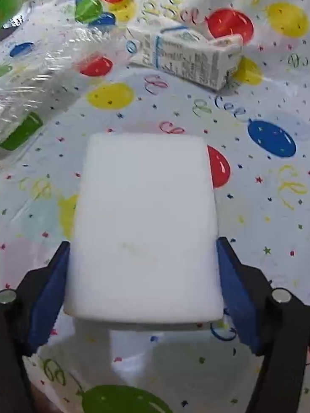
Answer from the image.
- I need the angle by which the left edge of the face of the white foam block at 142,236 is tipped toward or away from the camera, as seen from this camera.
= 0 deg.
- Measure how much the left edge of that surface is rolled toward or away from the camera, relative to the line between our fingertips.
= 1 deg away.
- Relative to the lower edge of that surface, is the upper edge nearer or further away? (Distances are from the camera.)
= Further away.
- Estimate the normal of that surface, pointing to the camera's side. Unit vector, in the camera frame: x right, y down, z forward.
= (0.03, -0.45, -0.89)
